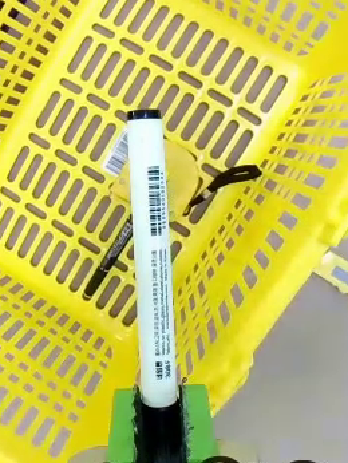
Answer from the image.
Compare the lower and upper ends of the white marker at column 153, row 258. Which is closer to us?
upper
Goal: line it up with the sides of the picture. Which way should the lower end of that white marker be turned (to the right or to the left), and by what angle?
turn it 3° left
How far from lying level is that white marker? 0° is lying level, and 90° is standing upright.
2°
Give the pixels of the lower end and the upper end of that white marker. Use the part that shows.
column 160, row 407 and column 144, row 109
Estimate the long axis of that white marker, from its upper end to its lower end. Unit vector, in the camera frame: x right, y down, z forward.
x=0.04, y=0.98, z=0.18
